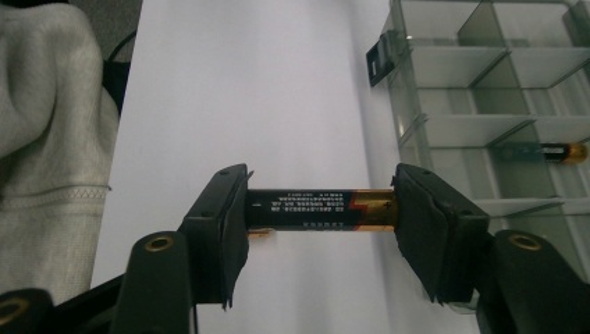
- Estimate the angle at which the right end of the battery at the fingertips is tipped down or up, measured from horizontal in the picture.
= 0 degrees
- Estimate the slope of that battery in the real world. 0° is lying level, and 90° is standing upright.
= 5 degrees
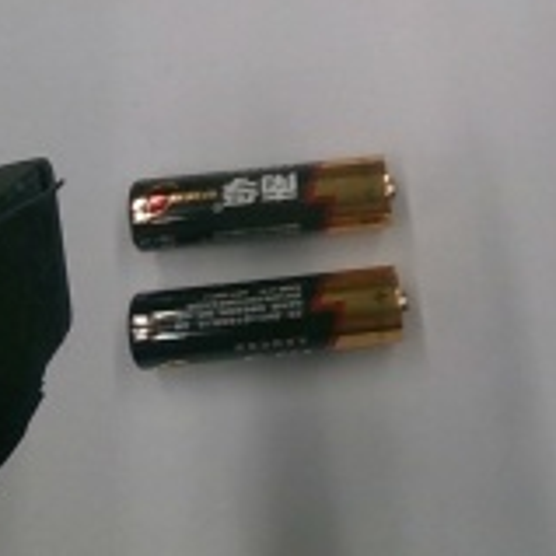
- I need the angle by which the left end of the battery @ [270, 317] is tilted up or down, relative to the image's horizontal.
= 7 degrees down
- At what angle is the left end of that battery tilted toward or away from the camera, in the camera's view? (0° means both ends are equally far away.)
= 5 degrees away
